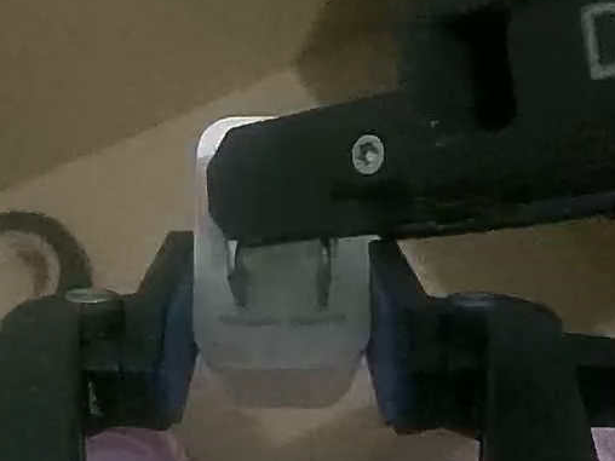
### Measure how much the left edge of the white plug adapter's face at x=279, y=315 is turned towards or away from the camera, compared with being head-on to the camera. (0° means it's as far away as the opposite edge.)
Away from the camera by 5°.

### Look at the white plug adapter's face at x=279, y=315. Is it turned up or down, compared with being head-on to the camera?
Down.

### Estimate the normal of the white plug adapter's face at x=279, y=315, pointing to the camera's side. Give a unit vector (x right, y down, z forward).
x=-0.06, y=0.12, z=-0.99

